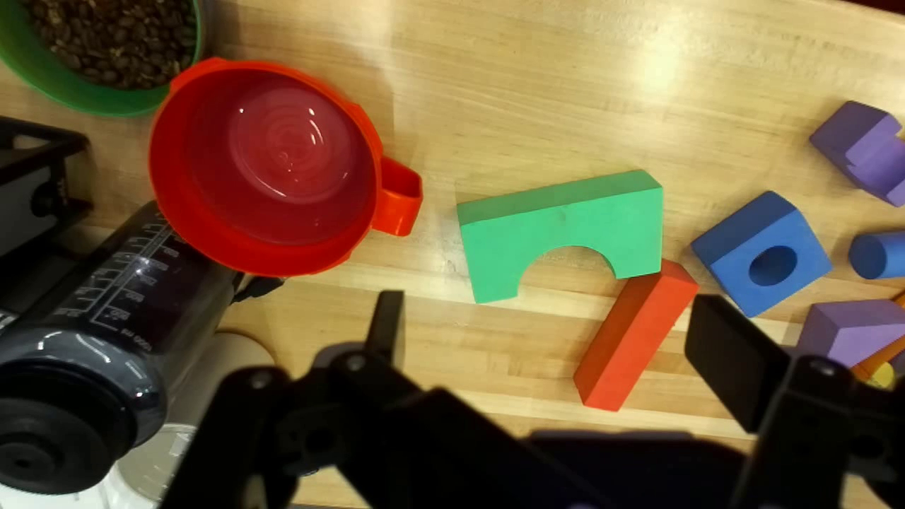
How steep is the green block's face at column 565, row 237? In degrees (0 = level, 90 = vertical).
1°
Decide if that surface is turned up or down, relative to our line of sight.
down
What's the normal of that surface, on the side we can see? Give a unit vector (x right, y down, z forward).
[0.04, 0.49, -0.87]
